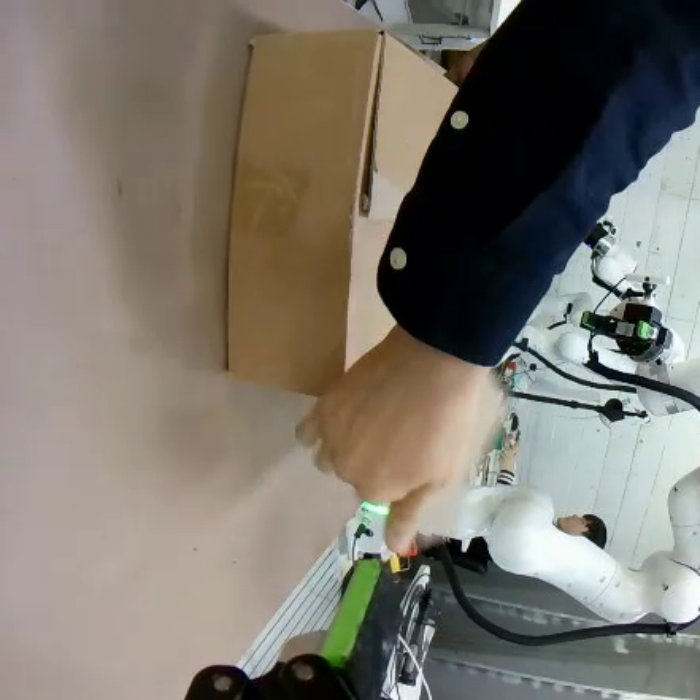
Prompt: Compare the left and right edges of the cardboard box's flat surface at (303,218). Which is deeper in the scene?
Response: the left edge

